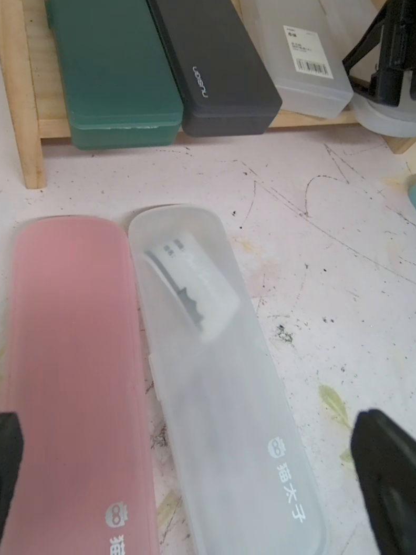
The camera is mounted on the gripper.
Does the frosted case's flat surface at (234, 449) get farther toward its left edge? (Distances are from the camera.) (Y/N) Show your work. Normal (right, down, forward): (0.25, -0.42, -0.87)
Result: N
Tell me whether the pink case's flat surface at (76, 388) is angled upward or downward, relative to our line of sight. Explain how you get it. Normal (right, down, forward): (0.31, -0.42, -0.86)
Result: upward
